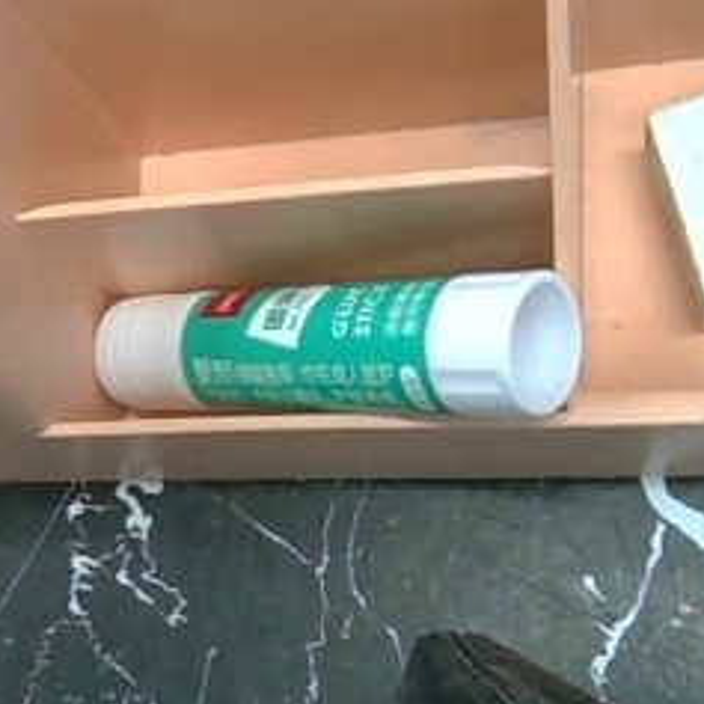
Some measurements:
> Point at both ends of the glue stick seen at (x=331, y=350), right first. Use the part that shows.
(x=580, y=340) and (x=96, y=360)
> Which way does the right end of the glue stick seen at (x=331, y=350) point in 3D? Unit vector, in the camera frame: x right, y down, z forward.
(0.81, -0.02, -0.59)
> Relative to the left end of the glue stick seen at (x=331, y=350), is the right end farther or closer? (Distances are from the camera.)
Closer
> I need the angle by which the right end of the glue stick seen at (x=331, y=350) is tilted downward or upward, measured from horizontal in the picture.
2° up
